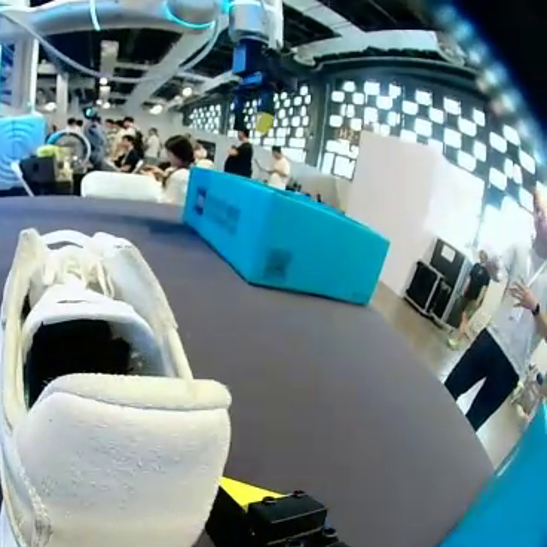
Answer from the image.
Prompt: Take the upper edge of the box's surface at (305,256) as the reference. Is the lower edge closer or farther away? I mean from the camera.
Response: Farther away

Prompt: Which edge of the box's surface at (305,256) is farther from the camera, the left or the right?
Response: Right

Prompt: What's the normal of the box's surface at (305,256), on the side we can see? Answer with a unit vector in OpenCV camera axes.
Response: x=0.49, y=0.41, z=-0.77

